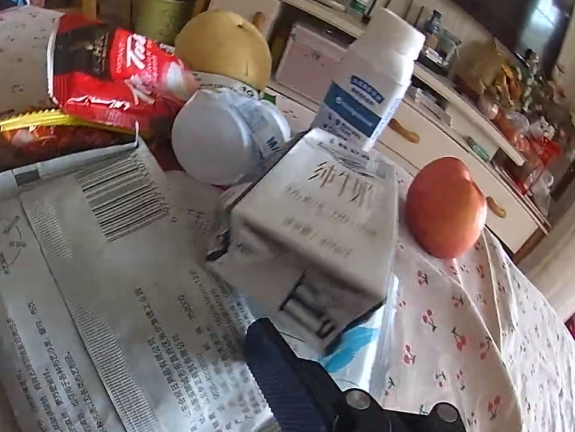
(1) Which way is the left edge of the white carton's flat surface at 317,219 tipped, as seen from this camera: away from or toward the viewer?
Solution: Toward
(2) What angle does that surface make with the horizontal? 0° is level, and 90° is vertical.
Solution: 12 degrees
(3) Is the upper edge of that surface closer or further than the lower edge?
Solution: Further
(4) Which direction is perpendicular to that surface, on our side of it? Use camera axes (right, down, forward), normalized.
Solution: x=0.36, y=-0.80, z=-0.48
